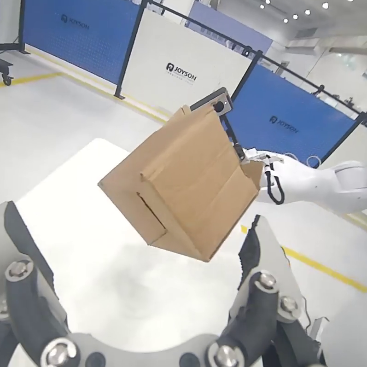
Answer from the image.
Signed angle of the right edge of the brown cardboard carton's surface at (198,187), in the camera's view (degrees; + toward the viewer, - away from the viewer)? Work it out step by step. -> Normal (right, down, forward): x=0.66, y=-0.09, z=-0.75
Result: -45
